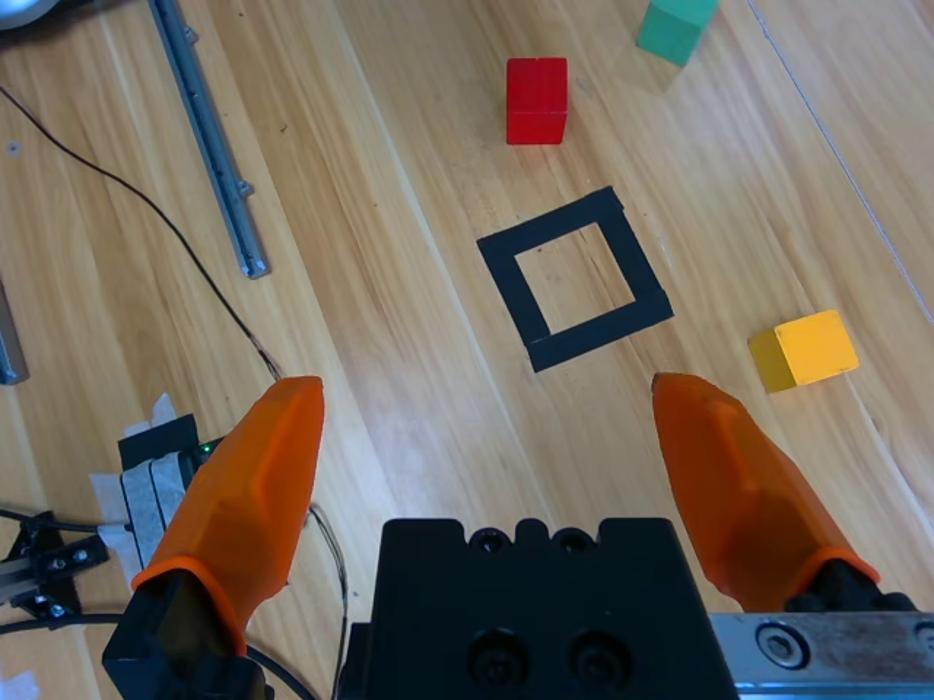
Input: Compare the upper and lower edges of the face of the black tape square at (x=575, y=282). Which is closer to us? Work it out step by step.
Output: Normal (right, down, forward): x=-0.05, y=-0.17, z=-0.99
Result: the lower edge
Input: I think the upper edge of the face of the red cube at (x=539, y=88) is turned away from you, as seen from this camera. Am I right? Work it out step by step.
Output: Normal (right, down, forward): x=-0.06, y=-0.12, z=-0.99
Result: yes
